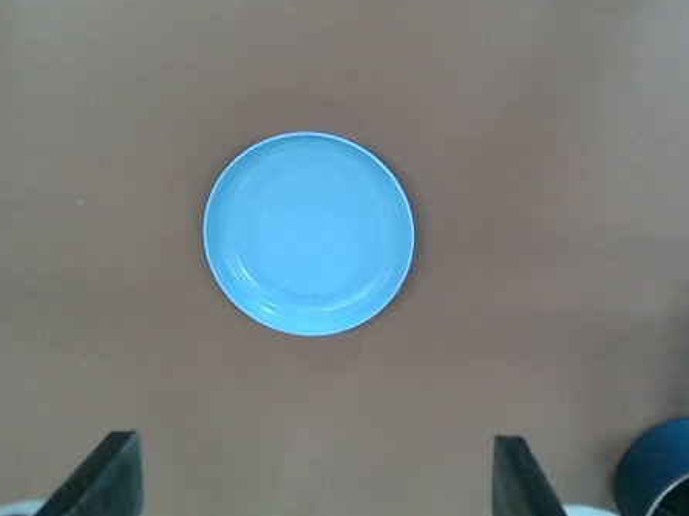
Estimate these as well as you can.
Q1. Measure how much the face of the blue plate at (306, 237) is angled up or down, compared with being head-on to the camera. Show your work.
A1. Normal (right, down, forward): [-0.06, 0.27, -0.96]
Result: 14 degrees down.

